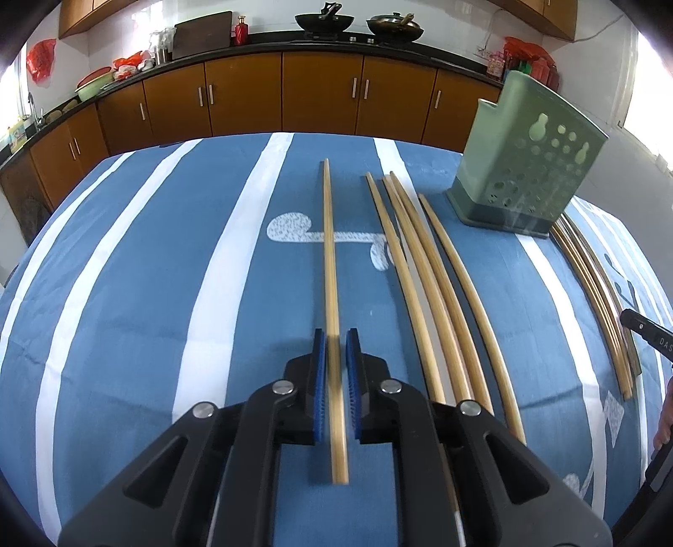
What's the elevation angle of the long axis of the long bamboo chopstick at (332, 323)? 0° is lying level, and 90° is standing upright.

1°

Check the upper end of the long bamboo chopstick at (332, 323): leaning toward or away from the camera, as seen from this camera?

away

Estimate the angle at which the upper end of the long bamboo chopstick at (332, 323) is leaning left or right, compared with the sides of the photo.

2° left

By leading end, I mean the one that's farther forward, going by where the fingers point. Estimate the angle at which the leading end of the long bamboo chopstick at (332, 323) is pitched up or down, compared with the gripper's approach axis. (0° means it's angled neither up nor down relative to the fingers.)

36° up

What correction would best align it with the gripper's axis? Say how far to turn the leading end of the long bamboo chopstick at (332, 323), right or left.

turn it 3° right

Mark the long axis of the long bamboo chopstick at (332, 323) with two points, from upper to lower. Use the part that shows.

(326, 158) and (340, 484)

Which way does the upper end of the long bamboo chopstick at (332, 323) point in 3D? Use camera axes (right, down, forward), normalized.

x=-0.04, y=-0.77, z=0.63

